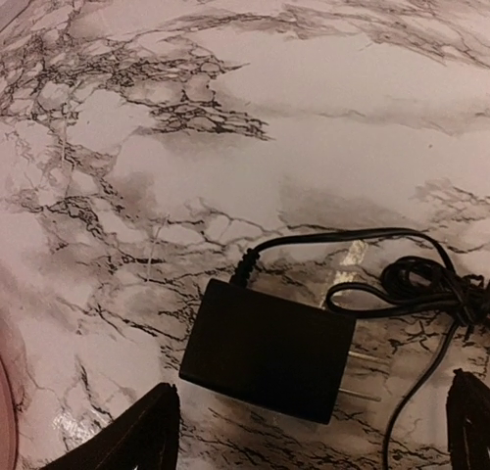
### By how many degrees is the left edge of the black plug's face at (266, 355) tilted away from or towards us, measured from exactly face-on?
5° away from us

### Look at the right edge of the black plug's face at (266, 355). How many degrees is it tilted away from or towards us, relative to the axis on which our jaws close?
2° away from us

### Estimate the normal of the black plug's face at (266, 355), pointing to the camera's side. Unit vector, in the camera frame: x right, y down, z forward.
[-0.14, -0.35, -0.93]

